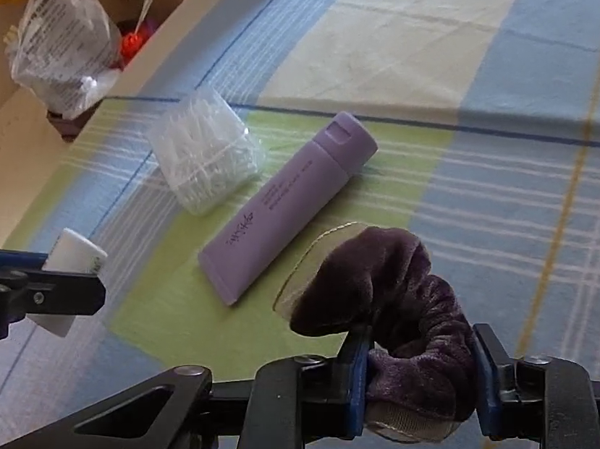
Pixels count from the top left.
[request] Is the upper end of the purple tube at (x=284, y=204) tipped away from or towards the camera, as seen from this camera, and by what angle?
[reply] Towards by 4°
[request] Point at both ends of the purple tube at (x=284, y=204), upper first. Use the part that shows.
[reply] (x=362, y=125) and (x=208, y=285)
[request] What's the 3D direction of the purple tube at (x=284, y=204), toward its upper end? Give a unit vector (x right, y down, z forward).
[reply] [0.69, -0.72, -0.07]
